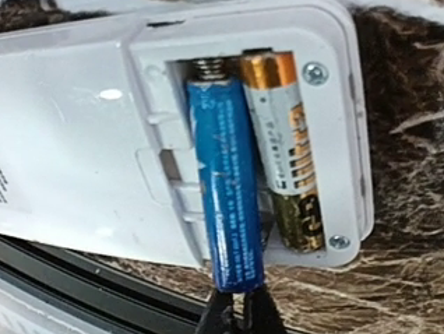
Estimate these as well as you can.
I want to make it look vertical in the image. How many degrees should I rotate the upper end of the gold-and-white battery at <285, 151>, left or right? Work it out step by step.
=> Ends: upper <263, 51>; lower <306, 252>
Result: turn it 12 degrees right
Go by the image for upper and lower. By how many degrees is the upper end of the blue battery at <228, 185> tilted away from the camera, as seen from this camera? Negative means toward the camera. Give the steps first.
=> Ends: upper <215, 78>; lower <242, 292>
Axis, lower to upper (right, down, forward): (-0.11, -0.90, -0.42)
Result: -29
